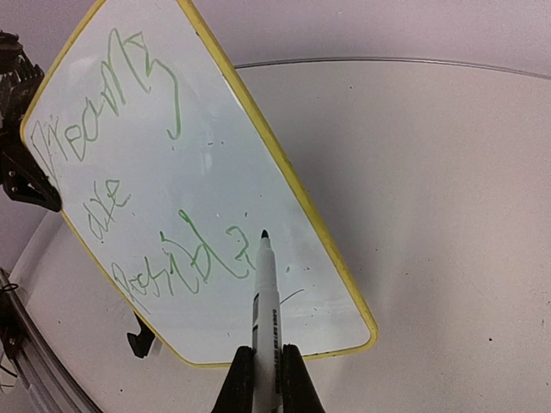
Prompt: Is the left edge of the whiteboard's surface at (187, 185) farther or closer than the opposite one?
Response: Farther

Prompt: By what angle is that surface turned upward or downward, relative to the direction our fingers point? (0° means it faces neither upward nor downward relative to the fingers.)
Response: Up by 1 deg

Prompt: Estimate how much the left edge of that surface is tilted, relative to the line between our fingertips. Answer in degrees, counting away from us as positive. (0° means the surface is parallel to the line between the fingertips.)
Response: 16

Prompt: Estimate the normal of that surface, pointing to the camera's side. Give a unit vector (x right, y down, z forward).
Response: (-0.26, 0.41, -0.87)

